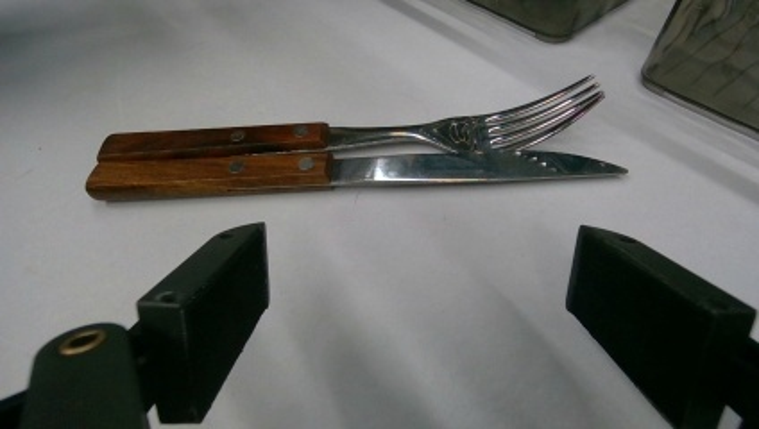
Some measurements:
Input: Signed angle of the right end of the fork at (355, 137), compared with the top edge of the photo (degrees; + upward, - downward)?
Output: 2
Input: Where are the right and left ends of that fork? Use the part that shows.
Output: (600, 127) and (95, 149)
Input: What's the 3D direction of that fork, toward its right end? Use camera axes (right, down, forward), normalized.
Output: [1.00, -0.04, -0.02]
